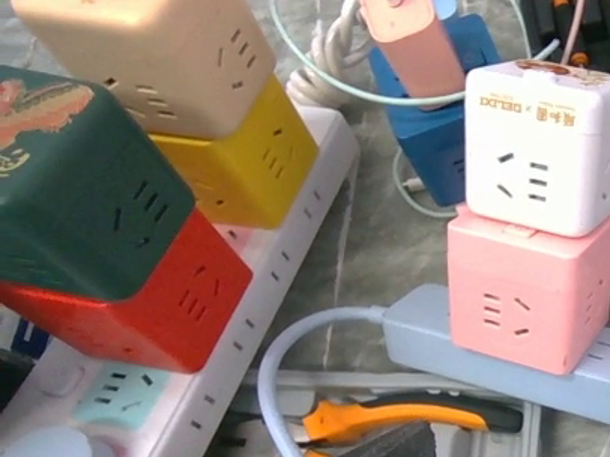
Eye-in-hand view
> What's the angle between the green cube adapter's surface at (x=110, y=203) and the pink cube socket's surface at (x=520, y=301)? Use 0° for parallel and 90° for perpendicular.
84°
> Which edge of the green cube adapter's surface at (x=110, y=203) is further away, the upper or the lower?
the lower edge
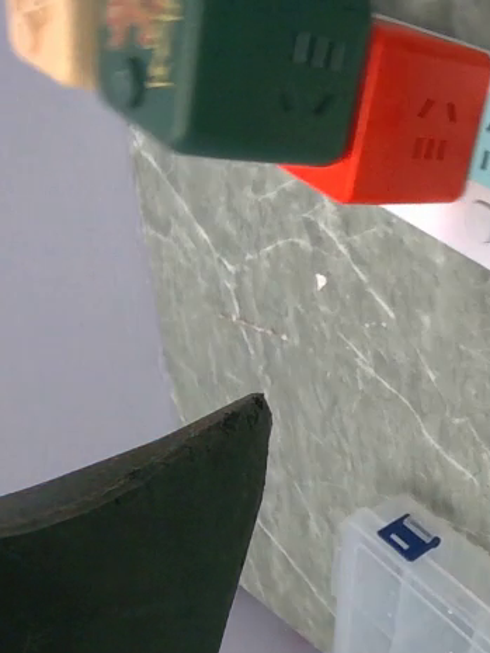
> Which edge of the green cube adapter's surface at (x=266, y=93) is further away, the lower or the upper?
the lower edge
